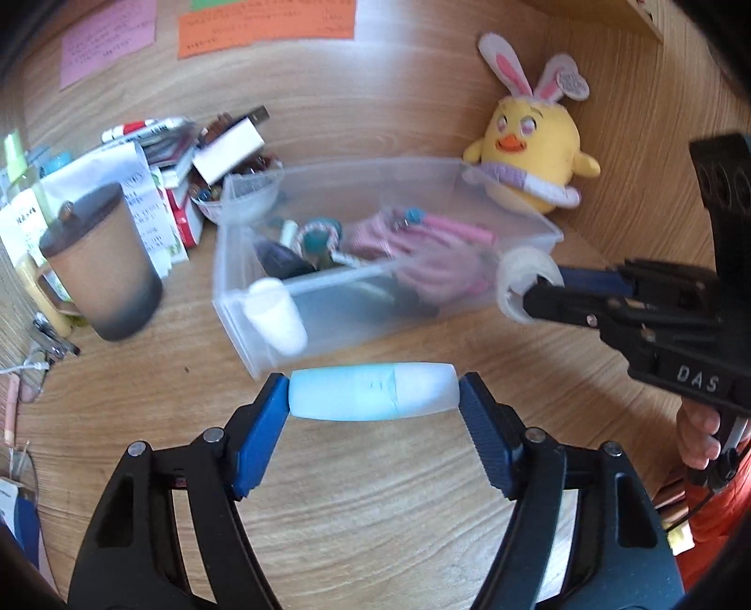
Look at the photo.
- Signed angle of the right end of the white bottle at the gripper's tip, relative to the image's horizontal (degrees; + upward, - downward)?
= 3
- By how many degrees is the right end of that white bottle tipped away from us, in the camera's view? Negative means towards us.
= 3
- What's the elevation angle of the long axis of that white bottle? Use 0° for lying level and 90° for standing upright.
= 2 degrees.
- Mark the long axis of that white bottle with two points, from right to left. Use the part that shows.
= column 458, row 386 and column 288, row 394
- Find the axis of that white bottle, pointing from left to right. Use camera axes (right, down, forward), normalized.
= [1.00, -0.03, 0.07]
